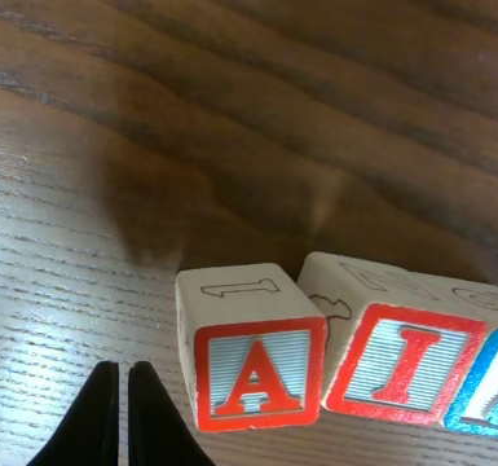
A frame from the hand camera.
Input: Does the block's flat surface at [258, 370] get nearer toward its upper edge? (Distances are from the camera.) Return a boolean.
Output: true
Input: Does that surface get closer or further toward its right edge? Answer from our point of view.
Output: further
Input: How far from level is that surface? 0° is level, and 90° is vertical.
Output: 2°
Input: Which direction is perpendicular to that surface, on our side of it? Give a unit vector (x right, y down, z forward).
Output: x=0.30, y=0.29, z=-0.91
